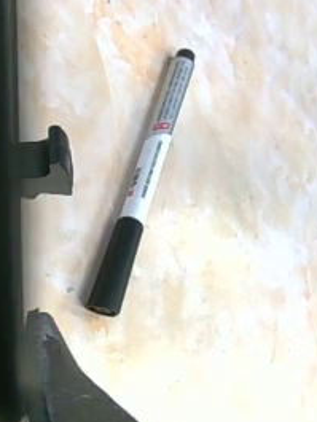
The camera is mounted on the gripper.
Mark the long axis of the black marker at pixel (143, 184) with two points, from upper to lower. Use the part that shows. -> (187, 49) and (100, 314)
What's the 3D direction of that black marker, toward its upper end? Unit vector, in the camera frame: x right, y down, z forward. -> [0.23, -0.78, 0.58]
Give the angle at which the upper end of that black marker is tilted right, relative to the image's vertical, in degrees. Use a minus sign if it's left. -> 18
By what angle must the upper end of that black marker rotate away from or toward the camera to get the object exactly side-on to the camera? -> Turn it 39 degrees toward the camera
